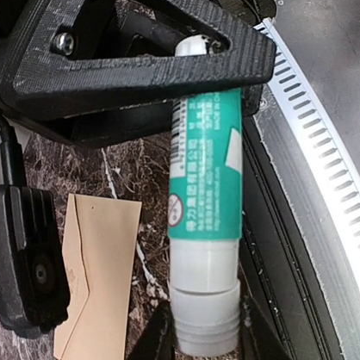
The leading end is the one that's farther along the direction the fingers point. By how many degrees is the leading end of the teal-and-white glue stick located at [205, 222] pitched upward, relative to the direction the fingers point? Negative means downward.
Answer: 56
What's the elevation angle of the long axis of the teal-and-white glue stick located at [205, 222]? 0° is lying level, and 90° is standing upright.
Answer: 7°
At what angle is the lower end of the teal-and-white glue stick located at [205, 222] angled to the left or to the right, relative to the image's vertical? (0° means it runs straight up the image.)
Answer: 1° left
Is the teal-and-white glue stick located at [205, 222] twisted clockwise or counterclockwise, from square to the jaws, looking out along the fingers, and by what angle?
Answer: 2° CW
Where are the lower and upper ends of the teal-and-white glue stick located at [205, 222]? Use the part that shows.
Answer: [202, 356] and [206, 88]
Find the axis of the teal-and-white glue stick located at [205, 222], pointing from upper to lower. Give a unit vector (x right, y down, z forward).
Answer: [-0.02, 1.00, -0.10]
